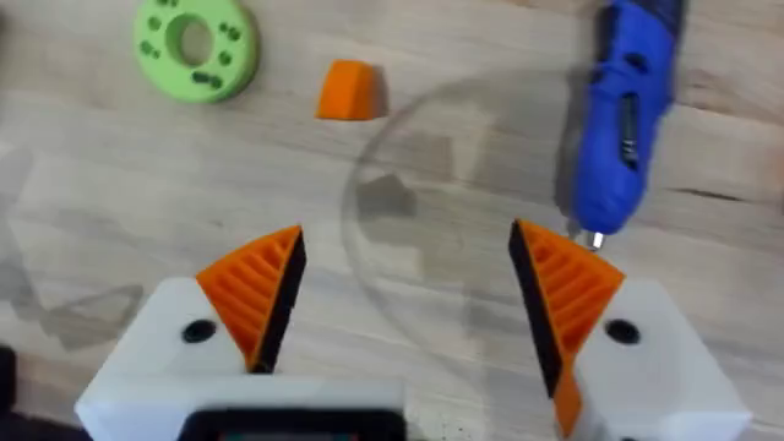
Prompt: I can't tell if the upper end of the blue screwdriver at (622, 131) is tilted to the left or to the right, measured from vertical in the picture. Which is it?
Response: Right

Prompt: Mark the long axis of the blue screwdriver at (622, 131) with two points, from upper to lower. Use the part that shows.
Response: (651, 0) and (596, 248)

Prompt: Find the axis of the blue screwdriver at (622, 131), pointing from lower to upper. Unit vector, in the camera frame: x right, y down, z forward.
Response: (0.13, -0.97, -0.19)

